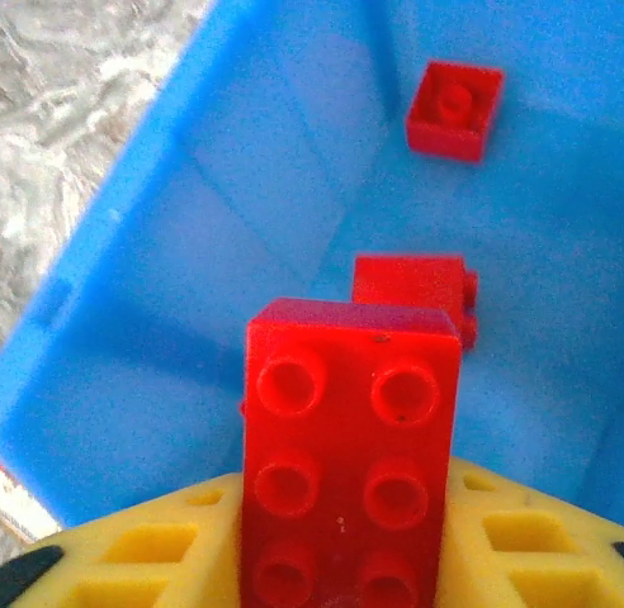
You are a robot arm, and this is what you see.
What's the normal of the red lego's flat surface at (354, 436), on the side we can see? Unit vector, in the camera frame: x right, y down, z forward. [-0.11, 0.13, -0.99]
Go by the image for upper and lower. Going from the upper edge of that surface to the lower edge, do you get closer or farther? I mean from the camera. farther
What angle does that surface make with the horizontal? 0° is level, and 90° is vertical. 25°
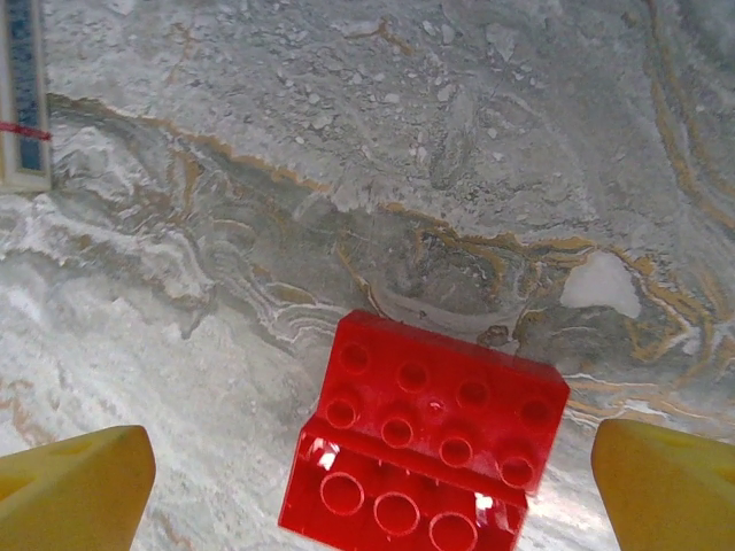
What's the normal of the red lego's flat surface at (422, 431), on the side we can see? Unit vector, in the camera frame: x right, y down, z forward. [-0.19, 0.08, -0.98]
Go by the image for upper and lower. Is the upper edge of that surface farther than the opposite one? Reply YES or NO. NO
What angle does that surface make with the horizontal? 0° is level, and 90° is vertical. 0°
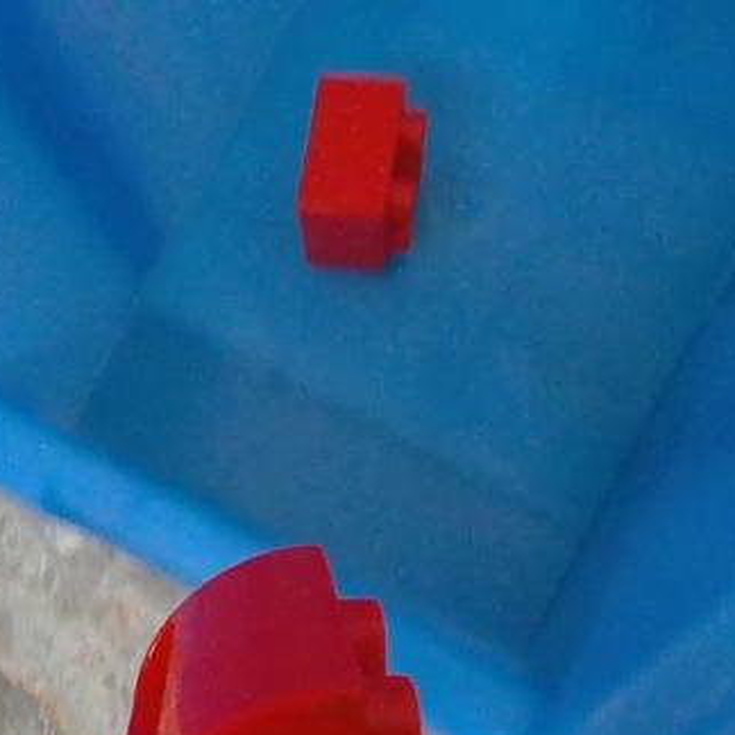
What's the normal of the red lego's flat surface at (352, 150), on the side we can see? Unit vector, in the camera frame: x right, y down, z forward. [-0.04, -0.27, -0.96]
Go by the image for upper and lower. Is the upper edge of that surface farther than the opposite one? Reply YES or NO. YES
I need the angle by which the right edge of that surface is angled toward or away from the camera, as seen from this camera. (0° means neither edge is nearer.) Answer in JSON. {"direction": "toward", "degrees": 4}
